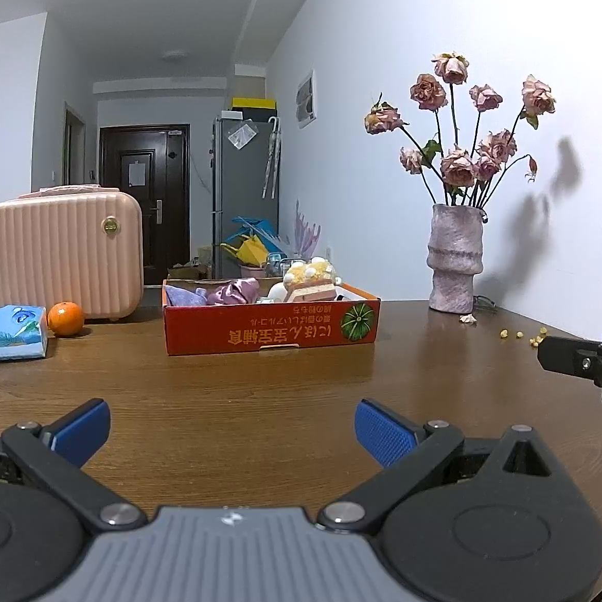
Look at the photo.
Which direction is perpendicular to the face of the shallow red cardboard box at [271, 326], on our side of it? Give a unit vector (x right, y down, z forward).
x=0.34, y=0.27, z=-0.90
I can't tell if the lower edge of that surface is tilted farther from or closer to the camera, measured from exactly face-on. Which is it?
Farther.
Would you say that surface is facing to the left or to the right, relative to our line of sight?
Right.
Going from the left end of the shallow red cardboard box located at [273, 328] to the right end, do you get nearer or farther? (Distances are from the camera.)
Farther.
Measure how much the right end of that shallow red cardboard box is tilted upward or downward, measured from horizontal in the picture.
Up by 4 deg.
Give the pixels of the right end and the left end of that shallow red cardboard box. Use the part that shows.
[381, 319] and [164, 335]
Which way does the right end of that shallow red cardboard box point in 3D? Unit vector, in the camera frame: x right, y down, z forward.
x=0.93, y=-0.05, z=0.35
